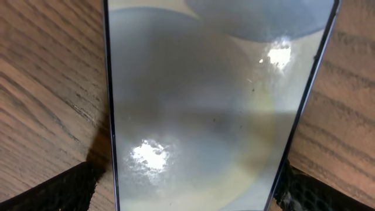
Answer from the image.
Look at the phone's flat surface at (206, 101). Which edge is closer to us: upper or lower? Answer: the upper edge
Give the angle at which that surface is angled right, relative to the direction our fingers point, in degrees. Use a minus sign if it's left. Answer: -1
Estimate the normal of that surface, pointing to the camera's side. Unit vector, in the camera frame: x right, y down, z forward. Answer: x=-0.03, y=0.34, z=-0.94
